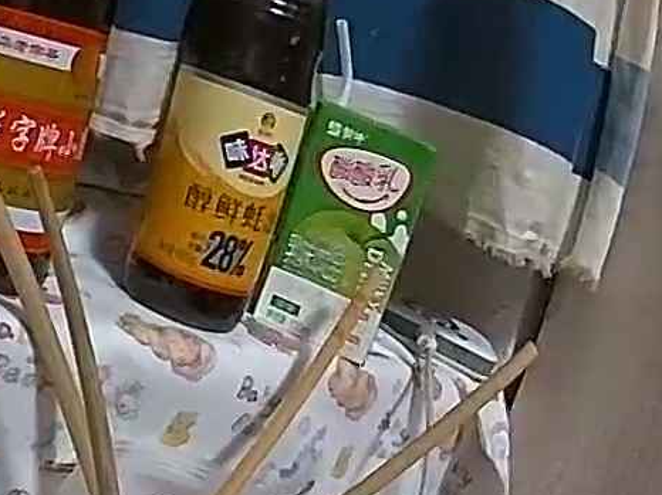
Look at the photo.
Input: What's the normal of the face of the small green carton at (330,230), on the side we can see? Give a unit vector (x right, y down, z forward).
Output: (0.06, 0.15, -0.99)
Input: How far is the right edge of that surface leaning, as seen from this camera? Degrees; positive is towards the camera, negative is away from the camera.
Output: -4
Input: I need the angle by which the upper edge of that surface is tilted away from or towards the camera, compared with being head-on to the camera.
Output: 8° towards
